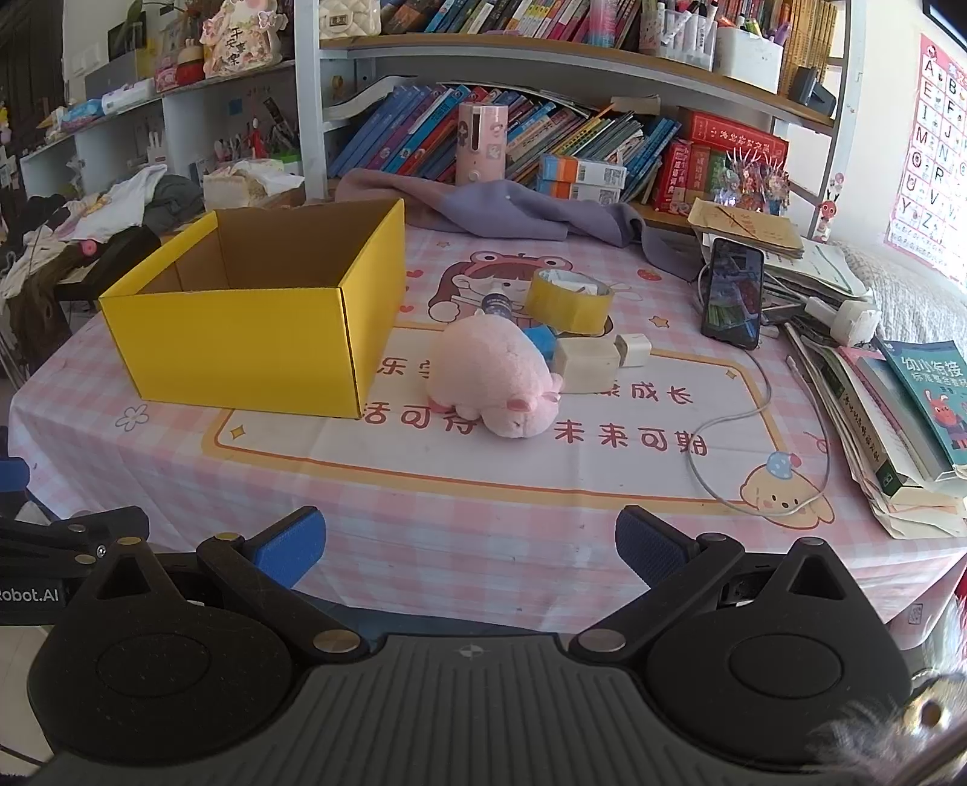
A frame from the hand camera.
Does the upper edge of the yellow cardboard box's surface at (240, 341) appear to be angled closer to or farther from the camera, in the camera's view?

Closer.

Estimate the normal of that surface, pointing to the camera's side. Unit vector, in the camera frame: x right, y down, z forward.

x=-0.04, y=0.66, z=-0.75

